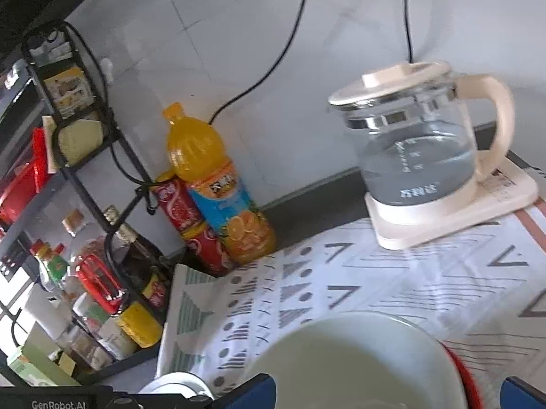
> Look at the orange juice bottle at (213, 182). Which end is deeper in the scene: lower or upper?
Lower.
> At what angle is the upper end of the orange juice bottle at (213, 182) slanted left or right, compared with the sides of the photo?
Left by 31 degrees.
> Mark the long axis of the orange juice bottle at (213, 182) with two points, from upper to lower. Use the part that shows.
(169, 105) and (262, 258)
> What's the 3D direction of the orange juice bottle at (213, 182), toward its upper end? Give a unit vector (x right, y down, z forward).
(-0.49, -0.82, -0.29)
